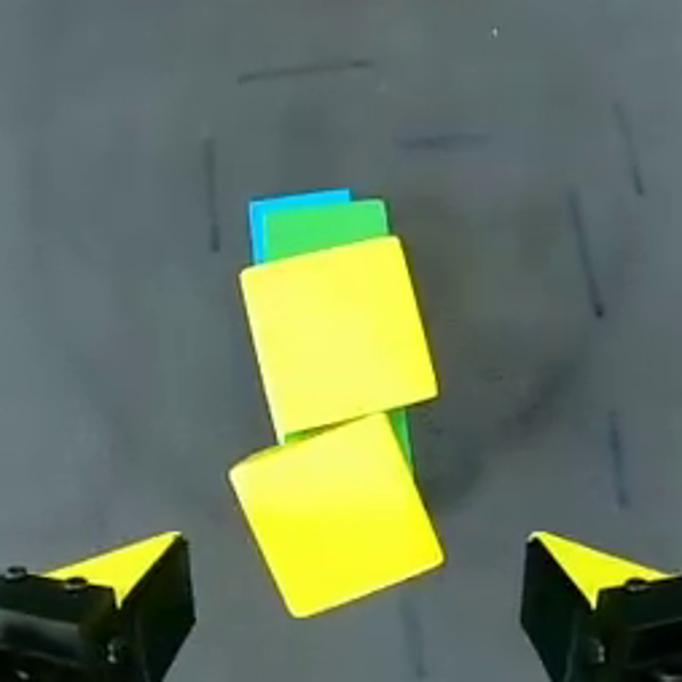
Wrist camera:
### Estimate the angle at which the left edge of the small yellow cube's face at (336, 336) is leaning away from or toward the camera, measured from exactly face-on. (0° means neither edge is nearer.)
toward the camera by 1 deg

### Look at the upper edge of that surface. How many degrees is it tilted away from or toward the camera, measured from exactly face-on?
away from the camera by 6 deg

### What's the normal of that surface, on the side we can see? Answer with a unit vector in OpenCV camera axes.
(0.02, -0.10, -1.00)

